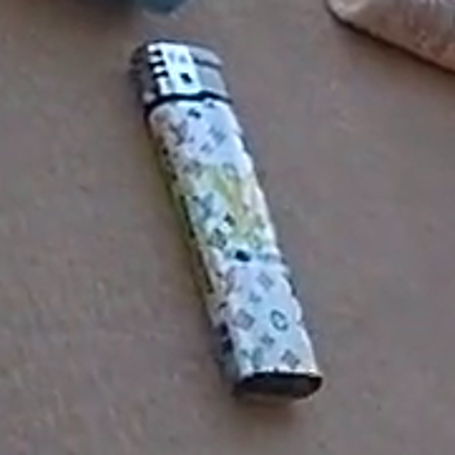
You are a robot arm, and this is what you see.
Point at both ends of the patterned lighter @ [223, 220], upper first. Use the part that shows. [161, 37] and [279, 406]
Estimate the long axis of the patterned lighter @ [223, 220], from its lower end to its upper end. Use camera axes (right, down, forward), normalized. (-0.28, -0.85, 0.44)
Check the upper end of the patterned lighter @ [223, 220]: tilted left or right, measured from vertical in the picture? Left.
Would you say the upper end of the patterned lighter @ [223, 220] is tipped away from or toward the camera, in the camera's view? Away.
